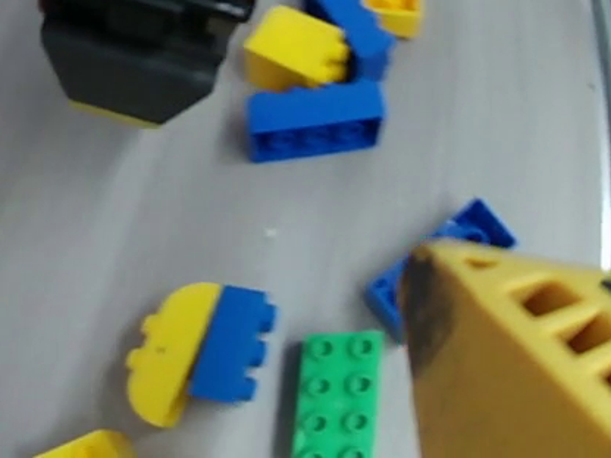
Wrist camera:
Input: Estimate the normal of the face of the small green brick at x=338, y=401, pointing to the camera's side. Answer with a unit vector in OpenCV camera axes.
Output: (0.02, -0.35, -0.94)
